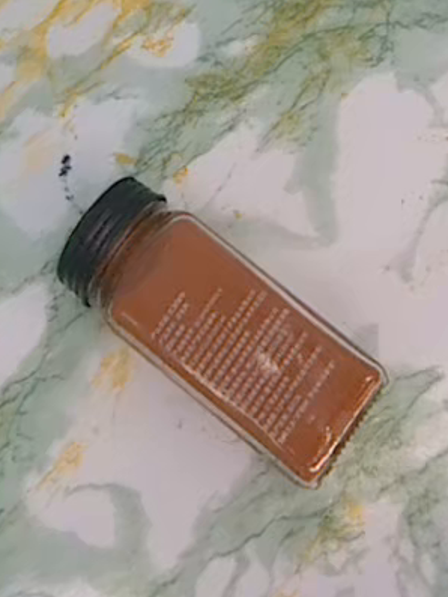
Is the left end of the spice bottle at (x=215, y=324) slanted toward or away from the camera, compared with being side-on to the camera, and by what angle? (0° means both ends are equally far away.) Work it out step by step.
Ends: left (x=87, y=210); right (x=349, y=441)
Axis, right to left (right, down, forward): [-0.77, -0.62, 0.16]
Result: away by 9 degrees
